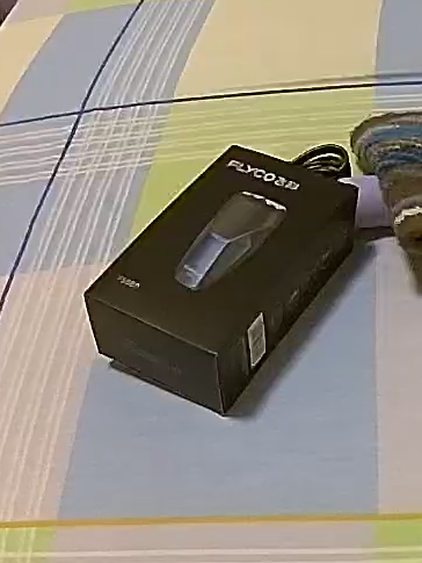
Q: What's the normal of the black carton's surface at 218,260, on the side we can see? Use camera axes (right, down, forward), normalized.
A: [-0.09, -0.68, -0.73]
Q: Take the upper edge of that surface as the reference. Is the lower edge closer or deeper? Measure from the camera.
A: Closer.
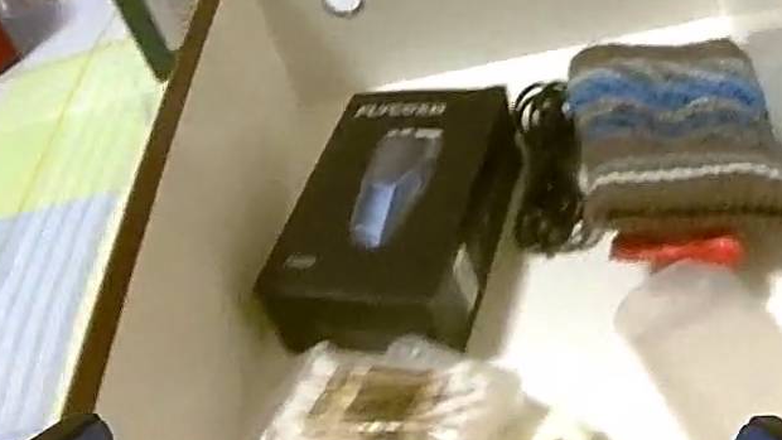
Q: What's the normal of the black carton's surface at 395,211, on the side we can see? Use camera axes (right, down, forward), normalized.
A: [-0.27, -0.68, -0.69]
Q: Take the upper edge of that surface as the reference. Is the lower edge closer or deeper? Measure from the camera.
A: Closer.
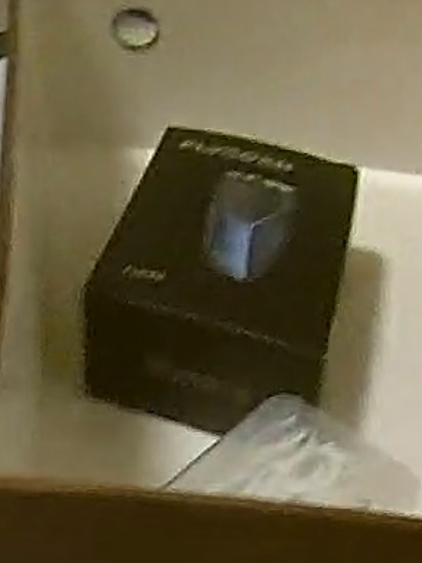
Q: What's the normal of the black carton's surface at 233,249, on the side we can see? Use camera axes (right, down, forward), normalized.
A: [0.10, -0.81, -0.57]
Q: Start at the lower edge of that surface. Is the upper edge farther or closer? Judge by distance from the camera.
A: Farther.
